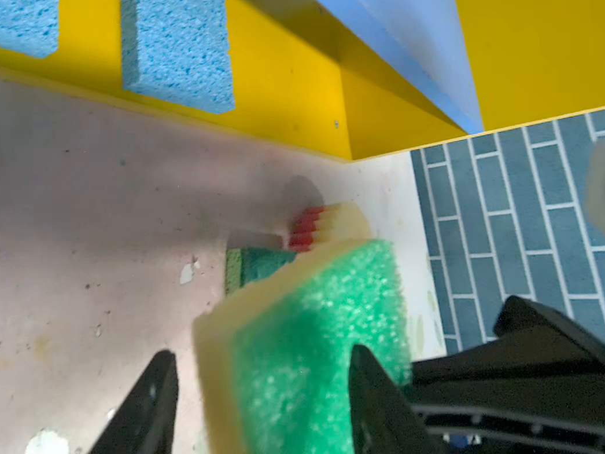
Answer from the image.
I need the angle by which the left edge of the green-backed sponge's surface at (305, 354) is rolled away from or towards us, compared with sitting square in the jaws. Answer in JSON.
{"direction": "towards", "degrees": 37}
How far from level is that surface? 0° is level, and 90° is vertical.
16 degrees
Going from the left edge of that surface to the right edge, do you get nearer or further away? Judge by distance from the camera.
Further away
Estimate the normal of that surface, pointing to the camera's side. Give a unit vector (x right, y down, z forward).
(0.70, 0.03, -0.72)
